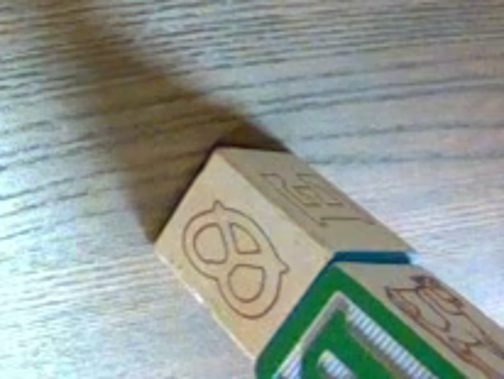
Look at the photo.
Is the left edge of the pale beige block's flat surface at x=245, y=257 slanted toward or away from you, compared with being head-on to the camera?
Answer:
Away from me.
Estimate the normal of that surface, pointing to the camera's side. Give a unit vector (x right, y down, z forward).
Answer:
[-0.57, -0.03, -0.82]
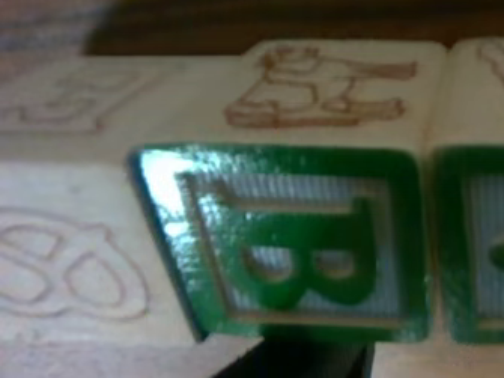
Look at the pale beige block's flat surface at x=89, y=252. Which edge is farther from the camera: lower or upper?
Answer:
The lower edge.
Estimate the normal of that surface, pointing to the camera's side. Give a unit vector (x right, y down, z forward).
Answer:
[-0.46, 0.56, -0.69]
